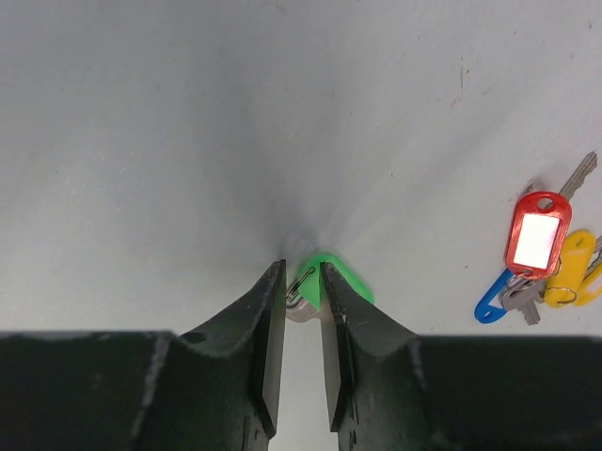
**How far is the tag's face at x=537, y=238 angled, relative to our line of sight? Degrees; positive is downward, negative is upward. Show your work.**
Normal (right, down, forward): (-0.39, 0.48, -0.79)
Result: 30

